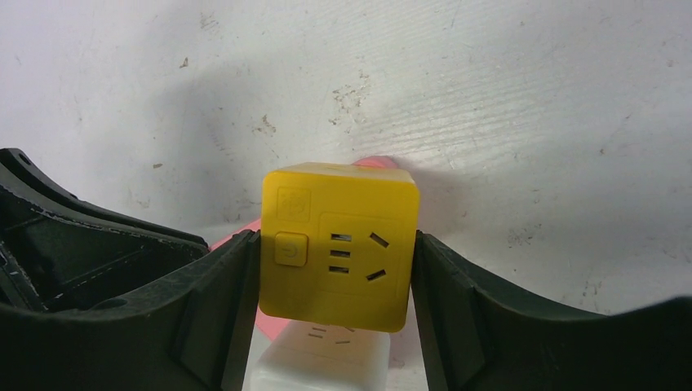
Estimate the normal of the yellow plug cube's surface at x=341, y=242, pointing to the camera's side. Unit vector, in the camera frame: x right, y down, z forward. x=-0.14, y=0.07, z=-0.99
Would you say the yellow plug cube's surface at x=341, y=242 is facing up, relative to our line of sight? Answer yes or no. no
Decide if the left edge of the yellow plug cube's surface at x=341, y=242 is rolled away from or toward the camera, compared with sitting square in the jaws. away
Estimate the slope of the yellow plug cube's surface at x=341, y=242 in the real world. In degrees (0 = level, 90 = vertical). 18°
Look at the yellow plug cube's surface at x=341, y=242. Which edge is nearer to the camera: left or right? right
